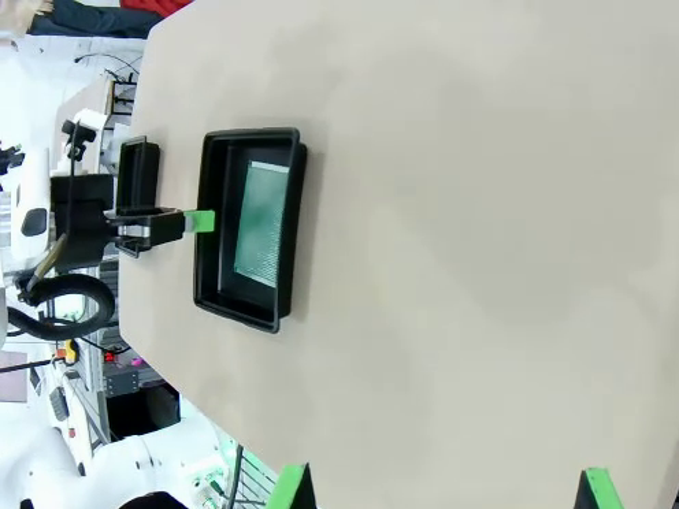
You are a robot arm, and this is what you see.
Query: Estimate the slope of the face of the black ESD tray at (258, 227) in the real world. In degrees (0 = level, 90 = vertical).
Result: 2 degrees
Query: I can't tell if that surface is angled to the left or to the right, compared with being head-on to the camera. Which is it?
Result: Left
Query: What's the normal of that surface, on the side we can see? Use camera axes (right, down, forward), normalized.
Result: x=-0.74, y=0.05, z=-0.67
